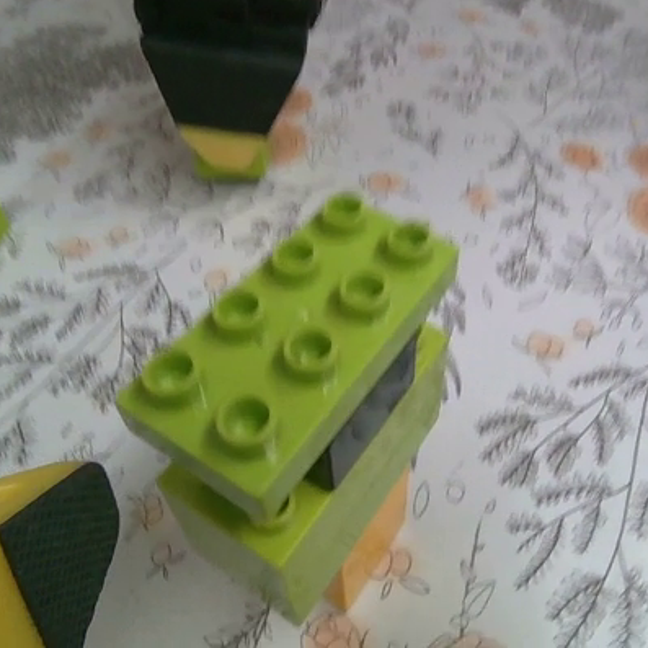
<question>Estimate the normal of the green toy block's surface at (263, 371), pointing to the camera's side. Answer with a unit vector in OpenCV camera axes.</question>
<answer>(-0.05, -0.61, -0.79)</answer>
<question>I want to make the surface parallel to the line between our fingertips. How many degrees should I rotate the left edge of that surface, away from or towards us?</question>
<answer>Turn it 4 deg away from us</answer>
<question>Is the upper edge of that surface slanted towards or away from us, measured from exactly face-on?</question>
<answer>Away</answer>
